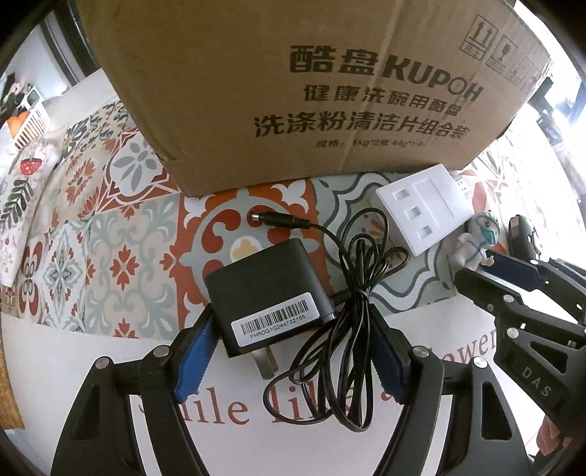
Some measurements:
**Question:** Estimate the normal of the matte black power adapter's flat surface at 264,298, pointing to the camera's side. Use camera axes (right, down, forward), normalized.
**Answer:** (-0.11, -0.40, -0.91)

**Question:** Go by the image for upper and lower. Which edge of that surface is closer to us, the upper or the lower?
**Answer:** Lower

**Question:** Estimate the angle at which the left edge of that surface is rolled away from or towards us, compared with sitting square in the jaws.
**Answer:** 8 degrees away

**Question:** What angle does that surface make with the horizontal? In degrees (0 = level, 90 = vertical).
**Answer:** 9 degrees

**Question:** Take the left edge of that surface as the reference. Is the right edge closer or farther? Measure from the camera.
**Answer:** Closer

